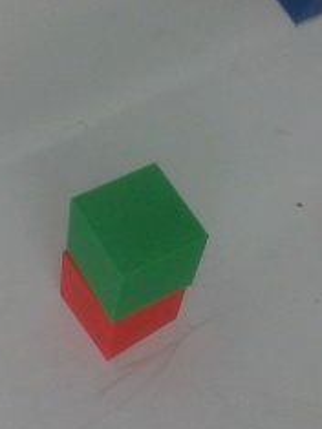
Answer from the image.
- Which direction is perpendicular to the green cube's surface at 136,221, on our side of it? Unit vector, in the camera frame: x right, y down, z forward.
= (0.13, -0.47, -0.87)
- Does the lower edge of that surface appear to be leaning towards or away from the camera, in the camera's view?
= Towards.
